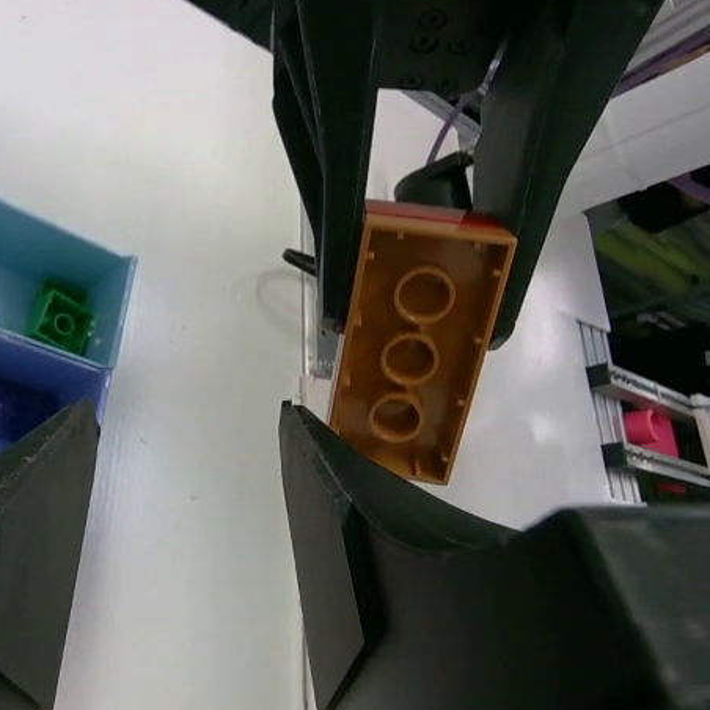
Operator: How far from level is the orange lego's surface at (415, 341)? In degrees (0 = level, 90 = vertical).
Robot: 62°
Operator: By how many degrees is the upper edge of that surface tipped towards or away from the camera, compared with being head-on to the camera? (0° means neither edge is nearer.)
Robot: towards by 24°
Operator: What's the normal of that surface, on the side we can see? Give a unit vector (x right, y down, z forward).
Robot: x=-0.01, y=0.42, z=-0.91
